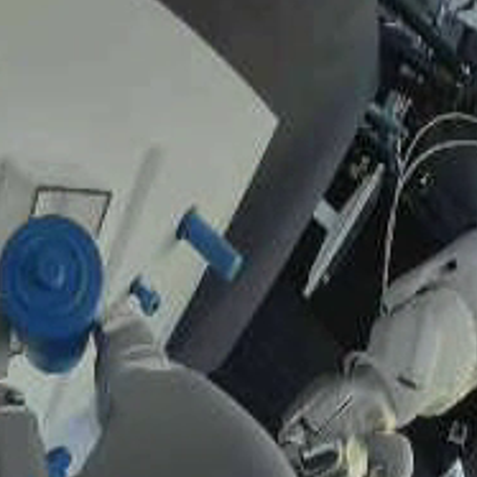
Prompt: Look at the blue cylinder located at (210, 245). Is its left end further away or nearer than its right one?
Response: further away

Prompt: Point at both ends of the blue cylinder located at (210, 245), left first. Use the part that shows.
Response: (182, 218) and (238, 273)

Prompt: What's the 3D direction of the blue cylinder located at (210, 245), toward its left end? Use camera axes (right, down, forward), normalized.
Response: (-0.77, -0.61, 0.19)

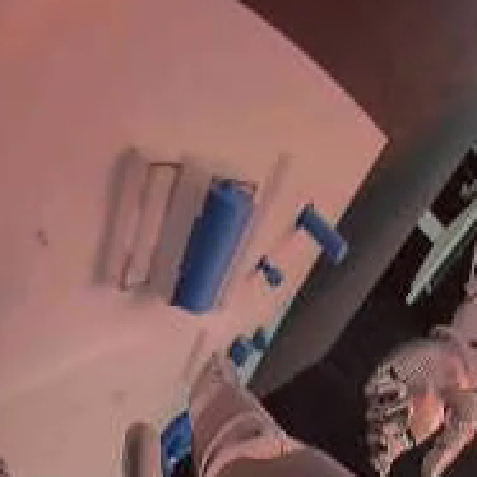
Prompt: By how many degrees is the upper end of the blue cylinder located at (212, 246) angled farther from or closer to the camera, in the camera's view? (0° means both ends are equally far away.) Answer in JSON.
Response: {"direction": "closer", "degrees": 26}

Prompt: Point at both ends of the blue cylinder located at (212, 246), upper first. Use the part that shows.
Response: (237, 182) and (188, 310)

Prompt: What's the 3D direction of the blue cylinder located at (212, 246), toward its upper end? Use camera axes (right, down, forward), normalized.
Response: (0.42, -0.82, -0.38)

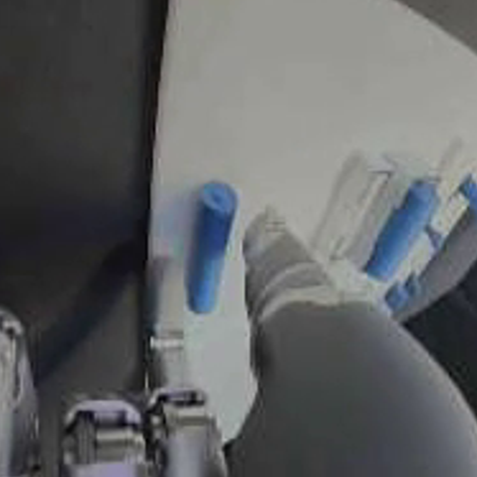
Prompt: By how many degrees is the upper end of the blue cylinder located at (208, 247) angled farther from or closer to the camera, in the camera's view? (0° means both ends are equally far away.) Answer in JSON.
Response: {"direction": "closer", "degrees": 41}

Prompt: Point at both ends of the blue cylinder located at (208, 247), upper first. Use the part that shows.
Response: (219, 182) and (198, 313)

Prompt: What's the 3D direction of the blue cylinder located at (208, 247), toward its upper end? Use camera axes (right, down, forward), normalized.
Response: (0.21, -0.76, -0.61)

